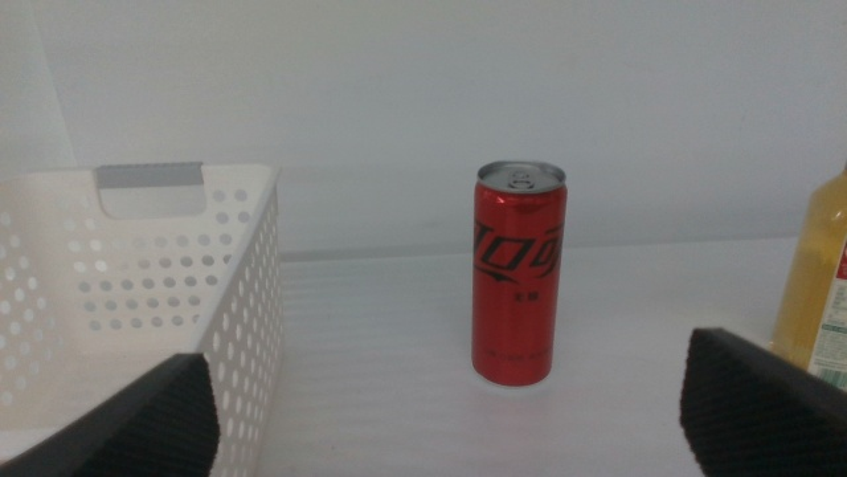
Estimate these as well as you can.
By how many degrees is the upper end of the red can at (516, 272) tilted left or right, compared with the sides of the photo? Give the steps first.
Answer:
Ends: upper (527, 161); lower (504, 385)
Result: 6 deg right.
